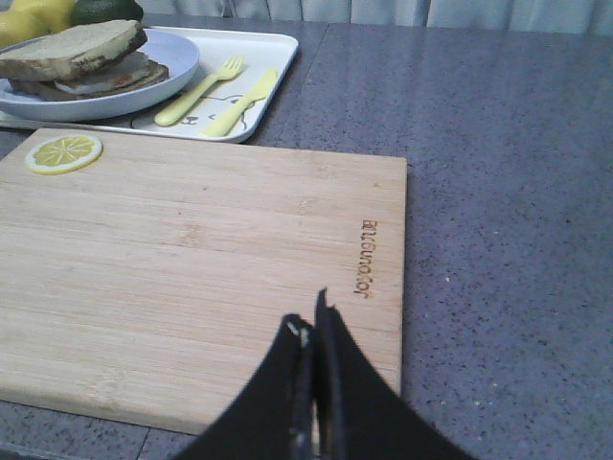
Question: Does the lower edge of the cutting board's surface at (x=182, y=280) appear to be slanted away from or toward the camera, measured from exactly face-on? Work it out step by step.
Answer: Normal (right, down, forward): (-0.01, -0.74, -0.67)
Result: toward

